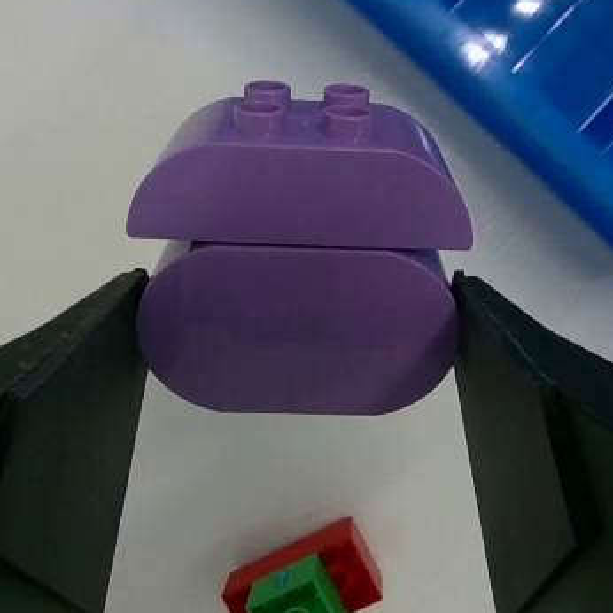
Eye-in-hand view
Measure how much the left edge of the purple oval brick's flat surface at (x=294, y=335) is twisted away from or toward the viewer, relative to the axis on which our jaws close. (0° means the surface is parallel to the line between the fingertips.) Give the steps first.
Normal (right, down, forward): x=-0.03, y=0.50, z=-0.87
Line between the fingertips: x=1.00, y=-0.01, z=-0.04
Result: 0°.

